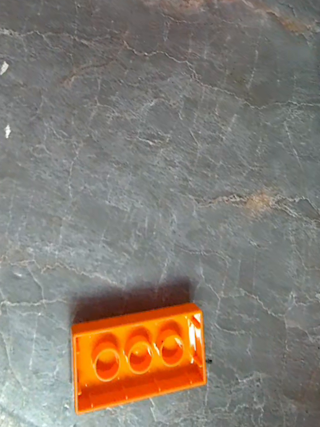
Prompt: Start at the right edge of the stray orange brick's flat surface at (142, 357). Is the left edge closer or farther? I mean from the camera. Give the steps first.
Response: Normal (right, down, forward): x=0.34, y=0.19, z=-0.92
Result: closer

